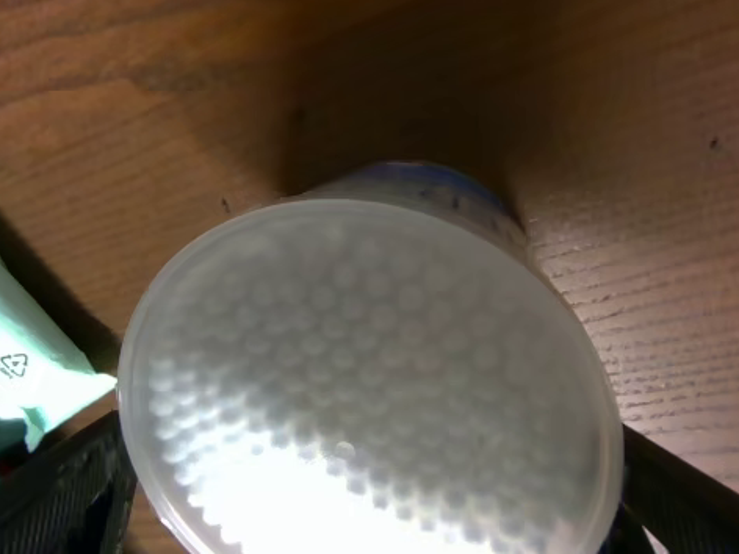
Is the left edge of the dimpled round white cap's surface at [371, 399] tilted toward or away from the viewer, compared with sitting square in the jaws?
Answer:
away
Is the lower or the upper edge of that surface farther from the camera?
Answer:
lower
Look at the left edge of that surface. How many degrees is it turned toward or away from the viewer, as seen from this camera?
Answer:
8° away
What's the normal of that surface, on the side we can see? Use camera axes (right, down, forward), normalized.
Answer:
x=-0.12, y=0.15, z=-0.98
